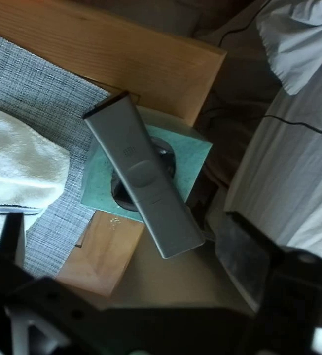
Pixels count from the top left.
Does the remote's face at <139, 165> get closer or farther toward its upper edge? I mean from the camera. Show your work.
Normal (right, down, forward): (0.23, 0.38, -0.90)
Result: Closer

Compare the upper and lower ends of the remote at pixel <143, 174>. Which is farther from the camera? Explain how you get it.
Ends: upper <102, 101>; lower <186, 251>
Axis, lower to upper (right, down, forward): (-0.41, -0.80, -0.44)
Result: Lower

